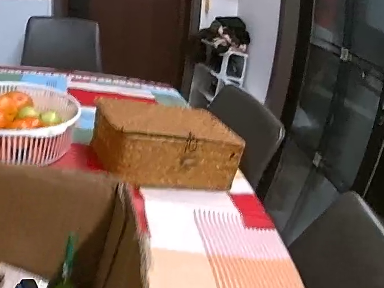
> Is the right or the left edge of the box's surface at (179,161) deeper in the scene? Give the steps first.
Normal (right, down, forward): [0.45, 0.42, -0.78]
Result: The right edge.
